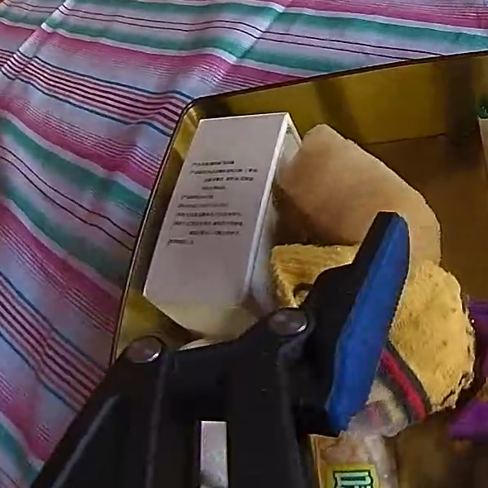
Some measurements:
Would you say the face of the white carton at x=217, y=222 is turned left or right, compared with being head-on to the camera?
Left.
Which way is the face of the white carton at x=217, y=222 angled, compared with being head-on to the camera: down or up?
Up.
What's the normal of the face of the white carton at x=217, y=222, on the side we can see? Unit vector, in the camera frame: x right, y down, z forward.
[-0.43, -0.48, -0.77]
